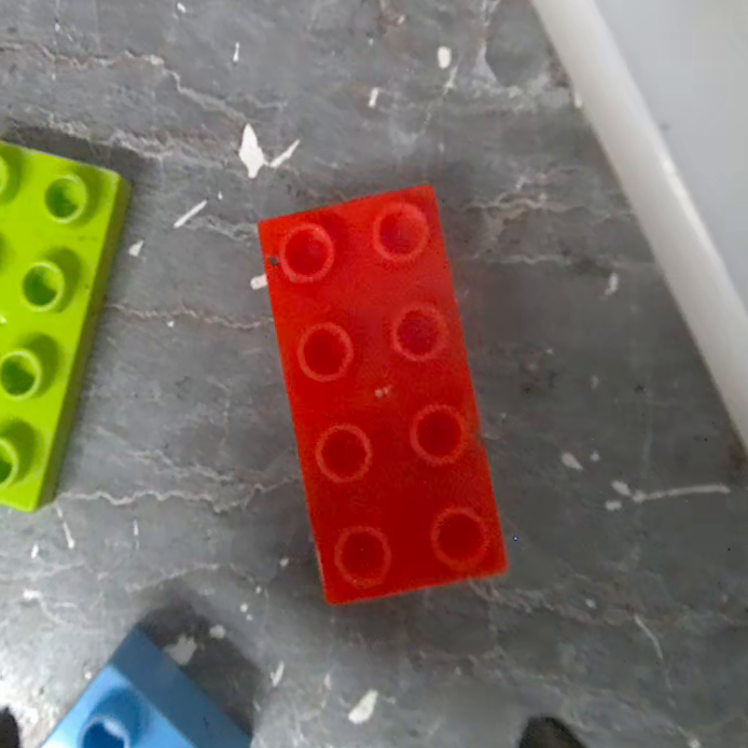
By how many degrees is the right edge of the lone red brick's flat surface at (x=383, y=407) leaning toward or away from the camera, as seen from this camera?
4 degrees away
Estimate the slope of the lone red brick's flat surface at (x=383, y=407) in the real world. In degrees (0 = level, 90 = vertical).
2 degrees
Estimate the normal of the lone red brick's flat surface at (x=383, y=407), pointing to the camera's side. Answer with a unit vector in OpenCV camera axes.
(0.05, -0.02, -1.00)
